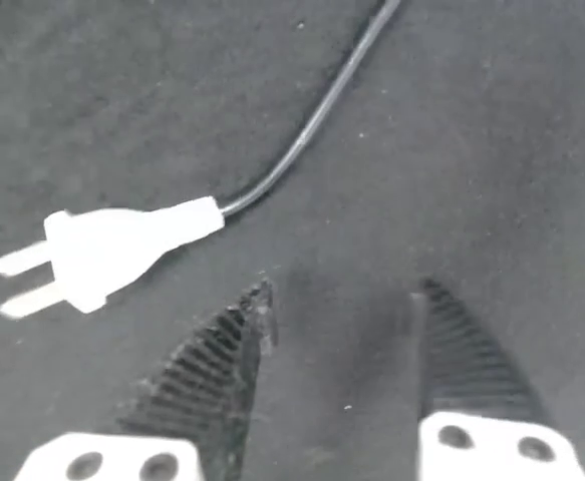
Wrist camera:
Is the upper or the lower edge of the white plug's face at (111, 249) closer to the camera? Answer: the upper edge
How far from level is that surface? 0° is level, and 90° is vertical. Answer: 0 degrees
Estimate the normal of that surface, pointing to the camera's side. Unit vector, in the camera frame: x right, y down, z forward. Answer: [0.16, 0.37, -0.91]
